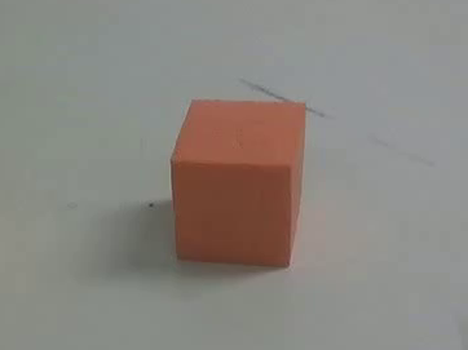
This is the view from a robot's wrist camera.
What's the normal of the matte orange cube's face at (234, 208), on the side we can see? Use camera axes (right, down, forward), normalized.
(-0.16, 0.56, -0.82)
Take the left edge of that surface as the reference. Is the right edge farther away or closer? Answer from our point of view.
closer
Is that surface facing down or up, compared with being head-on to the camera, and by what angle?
down by 36 deg
